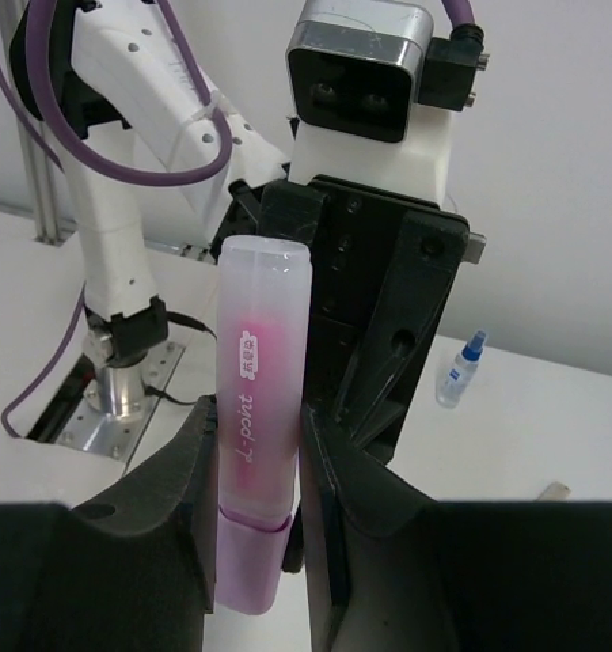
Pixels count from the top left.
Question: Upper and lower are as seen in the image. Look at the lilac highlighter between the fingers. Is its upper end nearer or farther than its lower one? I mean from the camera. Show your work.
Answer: Ends: upper (265, 237); lower (251, 614)
Axis, lower to upper (right, down, forward): (0.07, -0.90, -0.42)
Result: nearer

